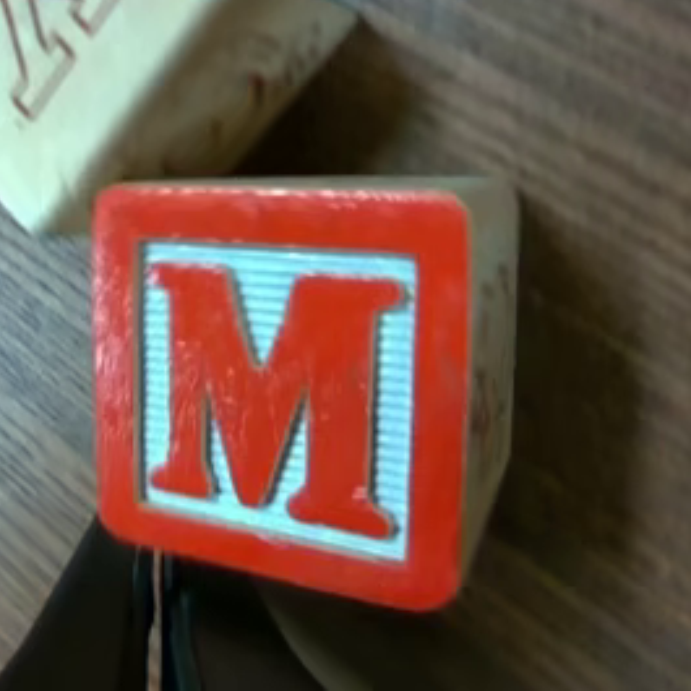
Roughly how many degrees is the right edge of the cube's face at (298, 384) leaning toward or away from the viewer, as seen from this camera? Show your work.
Normal (right, down, forward): x=-0.27, y=0.22, z=-0.94
Result: toward the viewer by 19°

